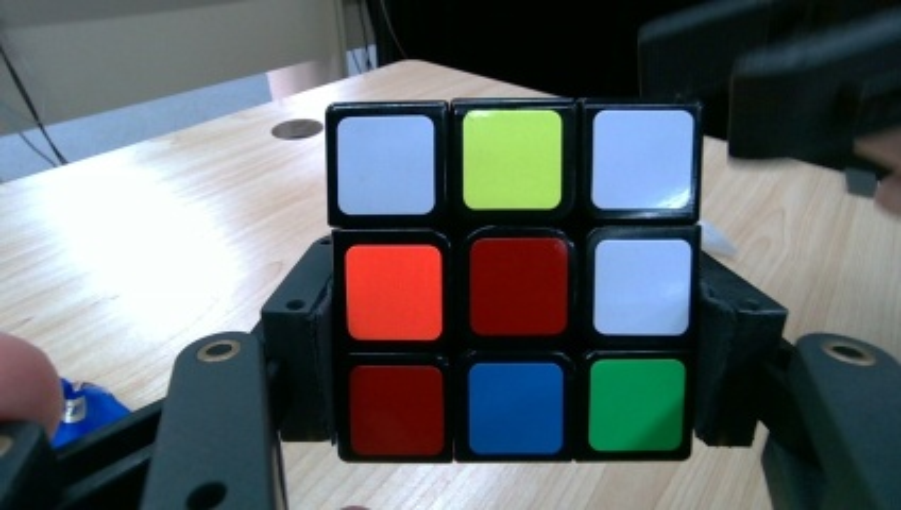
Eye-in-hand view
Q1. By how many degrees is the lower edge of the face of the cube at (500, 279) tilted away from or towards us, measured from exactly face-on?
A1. Away by 8 deg

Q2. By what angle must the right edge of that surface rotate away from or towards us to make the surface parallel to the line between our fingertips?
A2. Turn it away from us by 2 deg

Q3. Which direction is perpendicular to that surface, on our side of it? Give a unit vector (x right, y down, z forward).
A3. x=-0.03, y=0.09, z=-1.00

